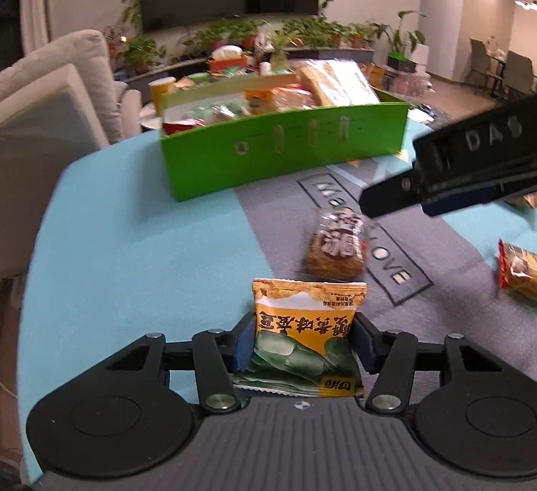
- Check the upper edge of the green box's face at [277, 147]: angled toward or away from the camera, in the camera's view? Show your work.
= Normal (right, down, forward): x=0.33, y=0.64, z=-0.70
Result: Toward
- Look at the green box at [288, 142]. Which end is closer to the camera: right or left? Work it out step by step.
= Ends: left [166, 172]; right [412, 127]
Axis, right to left (right, down, forward): x=-0.94, y=0.29, z=-0.18
Result: Left
